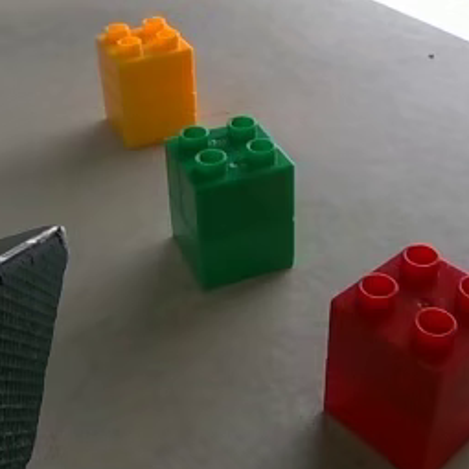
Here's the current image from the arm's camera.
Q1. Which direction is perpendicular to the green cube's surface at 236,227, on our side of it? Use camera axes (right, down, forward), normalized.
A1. x=0.25, y=0.50, z=-0.83

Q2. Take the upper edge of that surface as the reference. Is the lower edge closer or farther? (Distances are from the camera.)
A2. Farther.

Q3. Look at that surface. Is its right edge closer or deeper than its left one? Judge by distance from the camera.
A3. Deeper.

